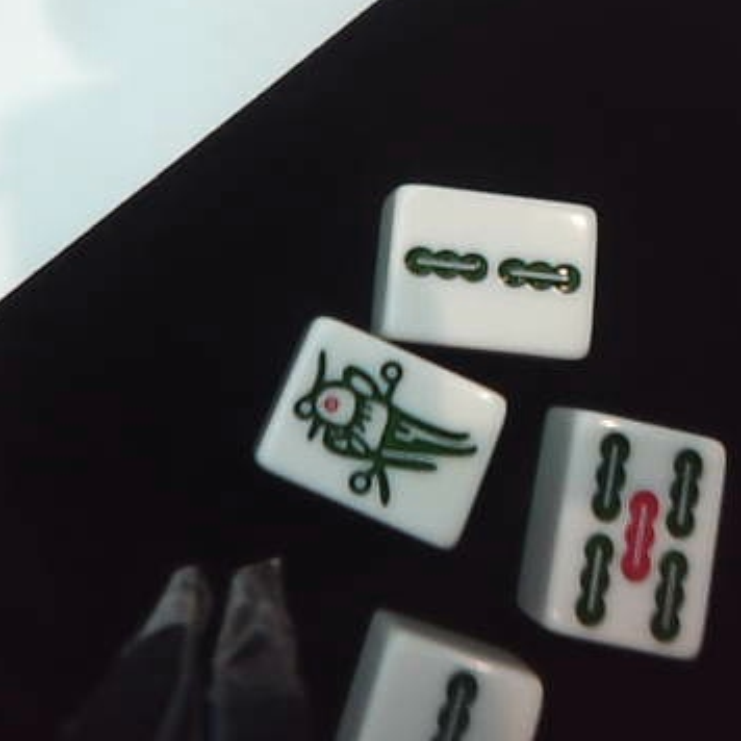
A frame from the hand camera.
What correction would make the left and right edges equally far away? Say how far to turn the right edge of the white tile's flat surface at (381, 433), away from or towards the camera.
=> turn it towards the camera by 10°
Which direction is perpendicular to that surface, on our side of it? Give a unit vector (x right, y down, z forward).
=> [0.16, -0.01, -0.99]
